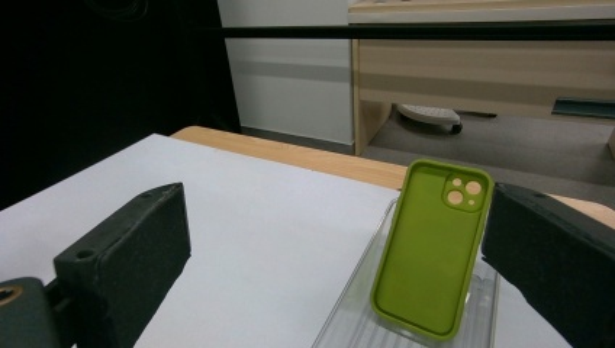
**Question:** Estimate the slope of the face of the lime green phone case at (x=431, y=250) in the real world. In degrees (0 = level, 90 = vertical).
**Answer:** 40°

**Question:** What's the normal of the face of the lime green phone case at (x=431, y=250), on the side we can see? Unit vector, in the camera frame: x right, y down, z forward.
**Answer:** x=-0.36, y=-0.31, z=-0.88

